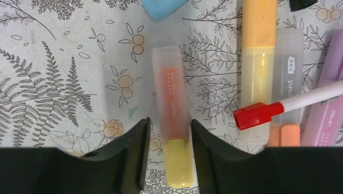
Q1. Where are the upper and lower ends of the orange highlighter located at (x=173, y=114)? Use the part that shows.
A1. (x=165, y=46) and (x=181, y=187)

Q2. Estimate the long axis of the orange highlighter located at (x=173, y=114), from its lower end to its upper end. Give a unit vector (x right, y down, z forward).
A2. (-0.11, -0.99, -0.04)

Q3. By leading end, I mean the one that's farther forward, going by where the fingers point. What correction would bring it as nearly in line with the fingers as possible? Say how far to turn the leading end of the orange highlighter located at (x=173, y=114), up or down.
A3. Turn it 43 deg down

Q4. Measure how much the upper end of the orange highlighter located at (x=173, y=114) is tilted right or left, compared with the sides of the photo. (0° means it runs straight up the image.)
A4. 7 deg left

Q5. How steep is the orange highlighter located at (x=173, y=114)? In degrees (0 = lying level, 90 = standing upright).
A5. 4 deg

